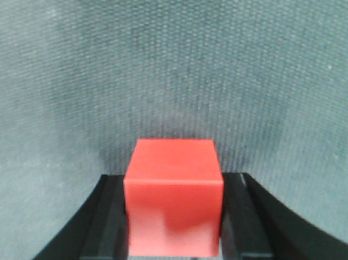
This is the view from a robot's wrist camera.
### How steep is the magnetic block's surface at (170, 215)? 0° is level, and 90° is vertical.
1°

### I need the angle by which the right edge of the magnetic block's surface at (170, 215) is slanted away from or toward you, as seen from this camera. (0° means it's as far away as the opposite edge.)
2° toward

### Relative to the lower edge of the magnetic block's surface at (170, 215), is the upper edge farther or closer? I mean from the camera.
closer

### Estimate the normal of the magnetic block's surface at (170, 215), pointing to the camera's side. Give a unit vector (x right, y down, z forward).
[-0.01, 0.40, -0.92]

